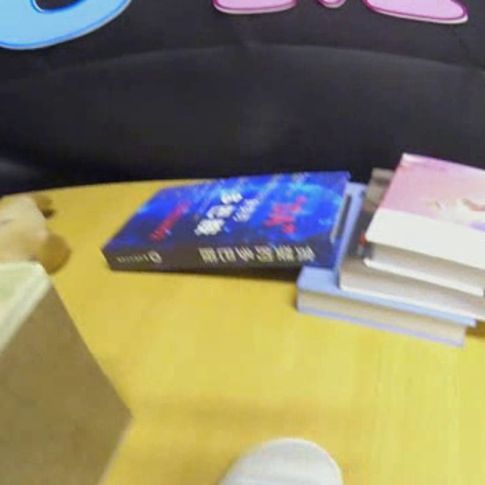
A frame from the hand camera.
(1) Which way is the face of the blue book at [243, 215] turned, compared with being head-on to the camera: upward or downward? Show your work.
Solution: Normal (right, down, forward): [-0.24, -0.83, -0.51]
Result: upward
